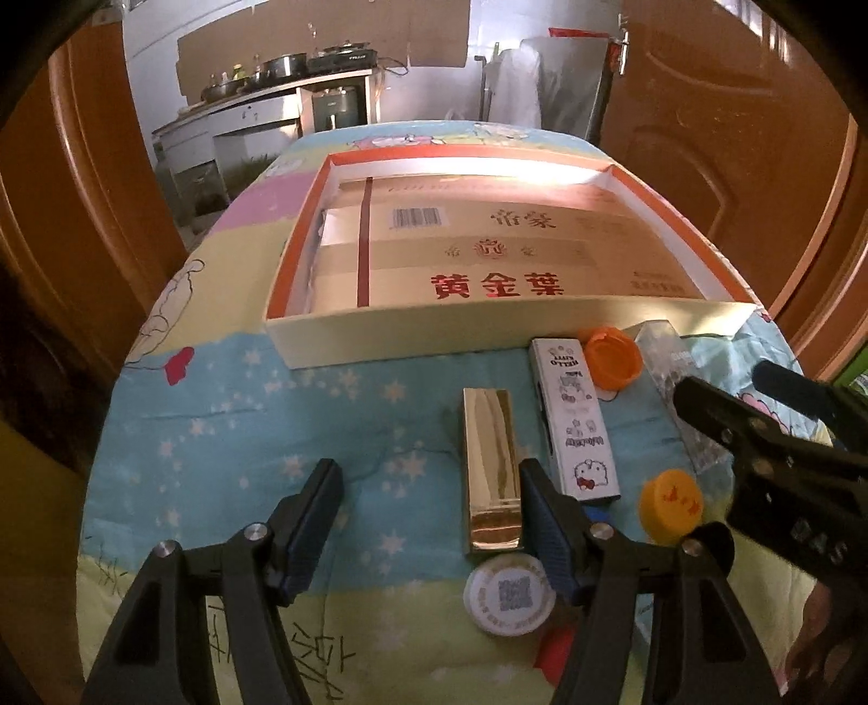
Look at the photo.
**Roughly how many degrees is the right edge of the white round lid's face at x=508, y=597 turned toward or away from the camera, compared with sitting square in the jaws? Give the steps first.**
Normal (right, down, forward): [0.02, -0.63, -0.78]
Line between the fingertips: [1.00, 0.01, 0.02]
Result: 0 degrees.

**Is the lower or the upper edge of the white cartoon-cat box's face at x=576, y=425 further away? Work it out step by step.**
Normal (right, down, forward): [0.00, -0.63, -0.78]
Result: Upper.

